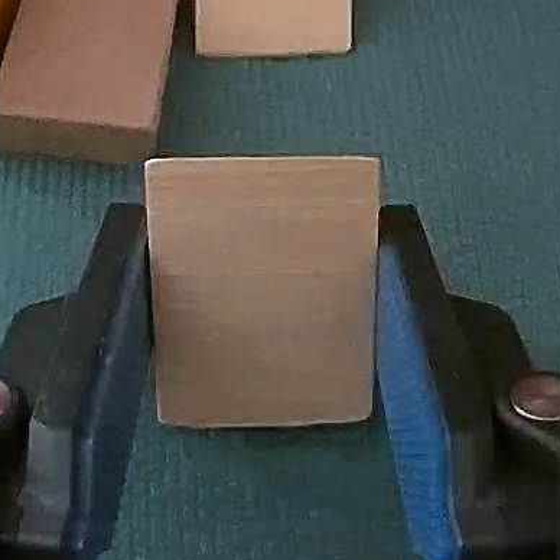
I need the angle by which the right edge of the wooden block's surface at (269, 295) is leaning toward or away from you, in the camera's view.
Away from me by 2°

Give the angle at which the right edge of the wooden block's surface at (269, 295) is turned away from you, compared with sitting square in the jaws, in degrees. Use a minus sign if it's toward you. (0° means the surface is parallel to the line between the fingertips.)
1

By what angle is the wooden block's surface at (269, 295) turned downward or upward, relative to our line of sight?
Downward by 26°

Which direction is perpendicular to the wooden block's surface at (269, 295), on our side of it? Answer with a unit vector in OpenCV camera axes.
(0.04, 0.42, -0.91)

